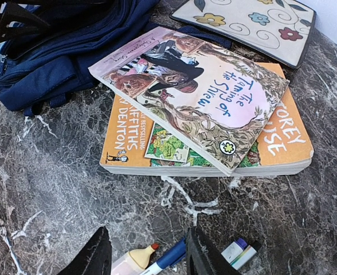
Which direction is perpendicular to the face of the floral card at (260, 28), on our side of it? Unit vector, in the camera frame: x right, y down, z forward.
[-0.13, -0.42, -0.90]

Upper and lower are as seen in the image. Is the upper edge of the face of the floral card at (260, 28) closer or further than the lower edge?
further

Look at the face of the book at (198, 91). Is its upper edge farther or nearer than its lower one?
farther

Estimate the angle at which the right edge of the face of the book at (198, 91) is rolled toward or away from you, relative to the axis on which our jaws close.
8 degrees toward

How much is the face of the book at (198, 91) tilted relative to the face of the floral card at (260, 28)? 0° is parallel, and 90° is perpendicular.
8 degrees

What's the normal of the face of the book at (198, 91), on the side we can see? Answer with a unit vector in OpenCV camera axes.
[-0.06, -0.52, -0.85]

